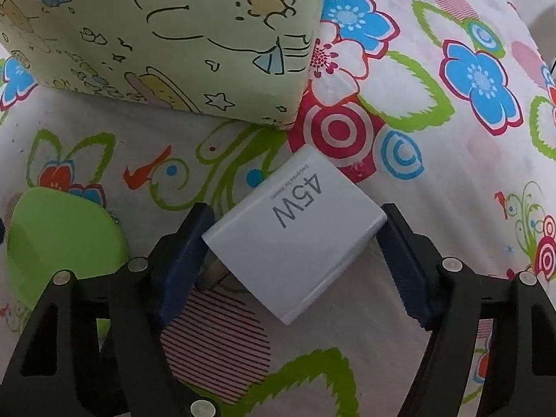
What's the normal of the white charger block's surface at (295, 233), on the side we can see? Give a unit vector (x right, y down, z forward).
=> x=0.00, y=-0.19, z=-0.98
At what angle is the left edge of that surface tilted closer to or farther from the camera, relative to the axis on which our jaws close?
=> closer by 3 degrees
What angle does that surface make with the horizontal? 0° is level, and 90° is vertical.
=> 2 degrees
